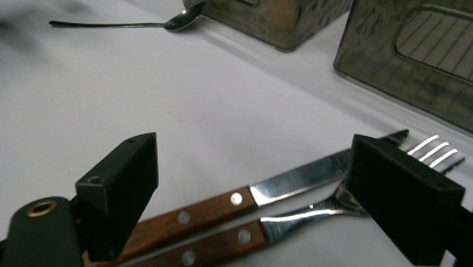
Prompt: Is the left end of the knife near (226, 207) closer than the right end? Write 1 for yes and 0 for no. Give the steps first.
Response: Ends: left (84, 262); right (353, 157)
Axis, right to left (right, down, forward): x=-0.91, y=0.29, z=-0.29
Result: 1

